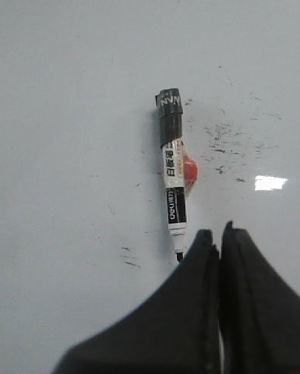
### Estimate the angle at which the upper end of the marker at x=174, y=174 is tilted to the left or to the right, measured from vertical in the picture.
4 deg to the left

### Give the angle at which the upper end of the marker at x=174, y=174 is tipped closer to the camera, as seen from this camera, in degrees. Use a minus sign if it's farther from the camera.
-3

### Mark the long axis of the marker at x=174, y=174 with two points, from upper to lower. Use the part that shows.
x=168, y=88 and x=179, y=261

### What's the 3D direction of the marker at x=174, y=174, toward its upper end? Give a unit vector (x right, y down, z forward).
(-0.06, -1.00, 0.03)

